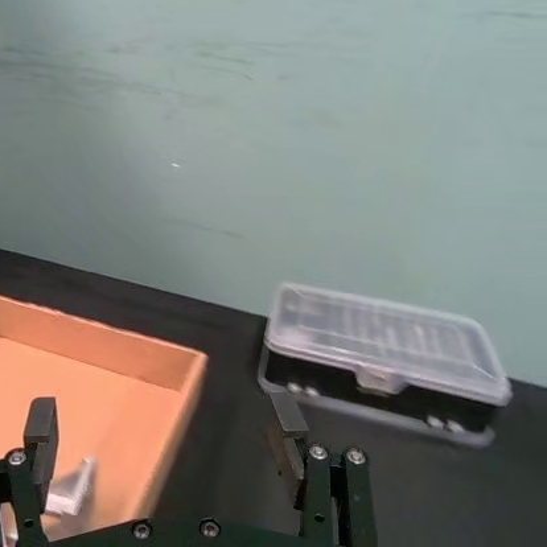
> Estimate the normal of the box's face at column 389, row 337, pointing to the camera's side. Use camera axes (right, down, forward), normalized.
(0.17, -0.85, -0.49)
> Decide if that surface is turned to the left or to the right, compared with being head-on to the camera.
right
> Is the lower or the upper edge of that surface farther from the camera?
upper
